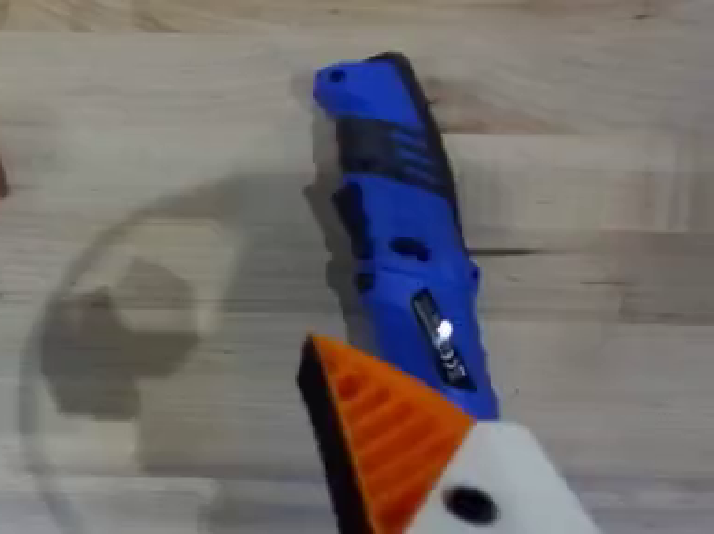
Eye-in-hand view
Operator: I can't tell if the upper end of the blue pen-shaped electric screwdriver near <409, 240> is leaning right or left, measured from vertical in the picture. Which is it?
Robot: left
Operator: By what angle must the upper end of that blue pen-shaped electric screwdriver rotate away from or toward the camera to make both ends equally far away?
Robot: turn it 1° toward the camera
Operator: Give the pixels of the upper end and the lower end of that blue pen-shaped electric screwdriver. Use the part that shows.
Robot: <364, 53> and <452, 424>
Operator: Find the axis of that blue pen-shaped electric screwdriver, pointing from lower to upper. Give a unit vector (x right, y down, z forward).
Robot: [-0.23, -0.97, 0.00]
